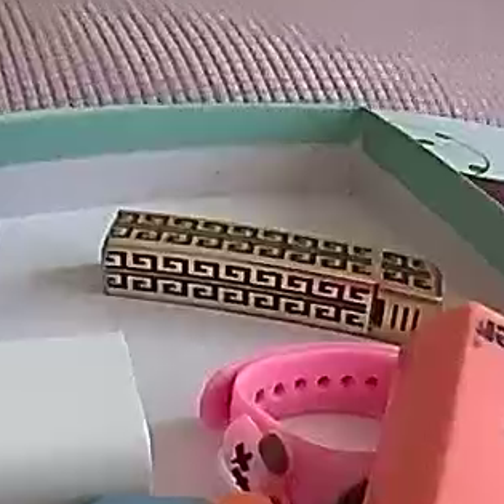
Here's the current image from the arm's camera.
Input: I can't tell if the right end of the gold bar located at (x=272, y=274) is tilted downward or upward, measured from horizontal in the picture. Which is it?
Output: Downward.
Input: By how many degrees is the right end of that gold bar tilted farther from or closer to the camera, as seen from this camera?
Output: 3 deg closer to the camera.
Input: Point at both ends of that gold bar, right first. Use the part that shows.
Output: (x=440, y=312) and (x=101, y=248)
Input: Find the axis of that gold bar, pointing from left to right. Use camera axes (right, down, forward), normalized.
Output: (0.98, 0.15, -0.08)
